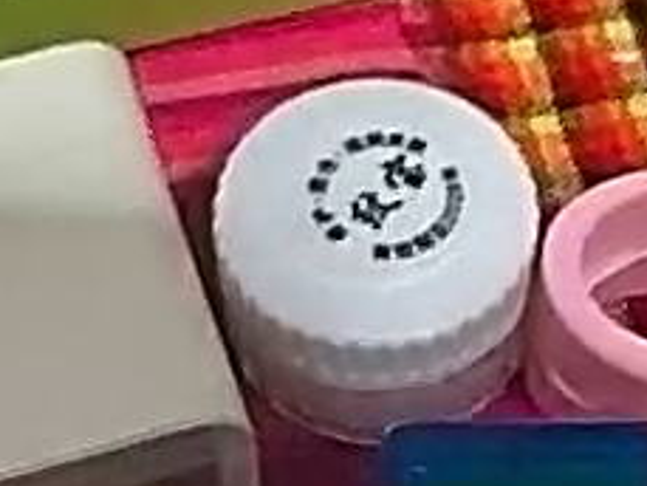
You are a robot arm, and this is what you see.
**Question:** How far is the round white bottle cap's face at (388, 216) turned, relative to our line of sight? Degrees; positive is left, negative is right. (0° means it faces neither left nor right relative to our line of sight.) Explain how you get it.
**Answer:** Normal (right, down, forward): x=-0.04, y=-0.53, z=-0.85
Result: 0

